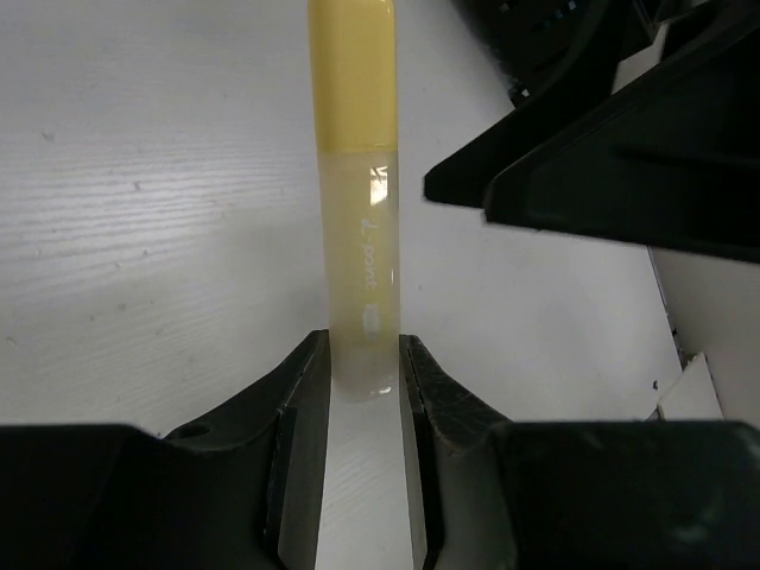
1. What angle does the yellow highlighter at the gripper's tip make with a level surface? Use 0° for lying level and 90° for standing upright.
23°.
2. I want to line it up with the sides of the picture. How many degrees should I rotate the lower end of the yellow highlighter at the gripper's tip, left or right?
Turn it left by 2°.
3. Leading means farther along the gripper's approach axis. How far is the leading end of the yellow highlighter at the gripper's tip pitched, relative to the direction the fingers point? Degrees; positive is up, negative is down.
58
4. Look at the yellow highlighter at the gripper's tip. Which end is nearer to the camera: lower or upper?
Upper.
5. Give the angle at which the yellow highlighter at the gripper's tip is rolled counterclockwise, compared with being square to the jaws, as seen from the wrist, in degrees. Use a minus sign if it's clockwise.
1
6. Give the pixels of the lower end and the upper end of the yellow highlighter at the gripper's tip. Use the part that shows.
(x=367, y=399) and (x=353, y=0)
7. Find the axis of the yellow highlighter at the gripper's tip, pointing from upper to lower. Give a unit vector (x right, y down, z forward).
x=0.02, y=0.95, z=0.31
